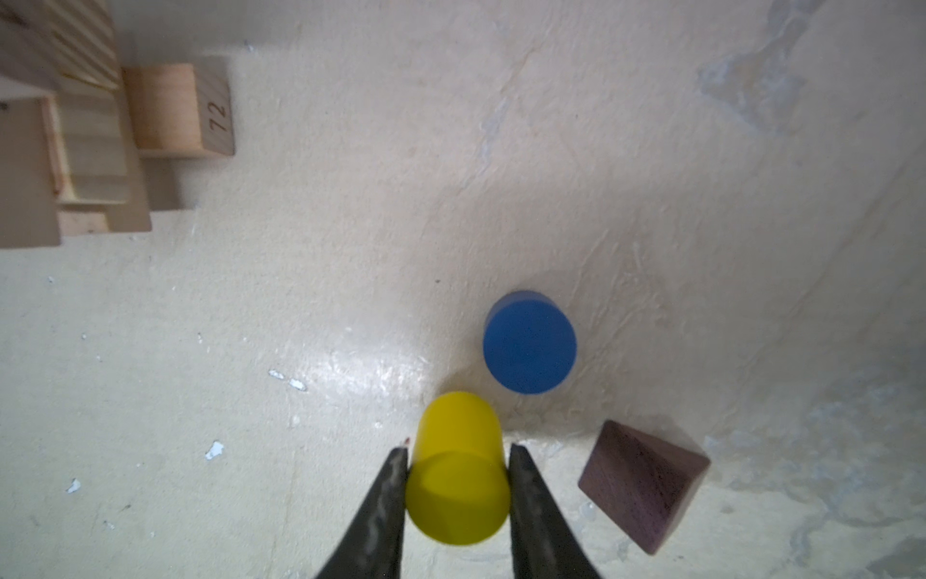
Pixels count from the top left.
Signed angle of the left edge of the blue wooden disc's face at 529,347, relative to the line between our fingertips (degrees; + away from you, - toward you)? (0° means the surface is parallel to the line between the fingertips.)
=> 8
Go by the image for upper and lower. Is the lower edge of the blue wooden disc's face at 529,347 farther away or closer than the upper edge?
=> farther away
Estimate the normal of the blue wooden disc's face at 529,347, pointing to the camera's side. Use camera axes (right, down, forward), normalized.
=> (-0.11, 0.16, -0.98)
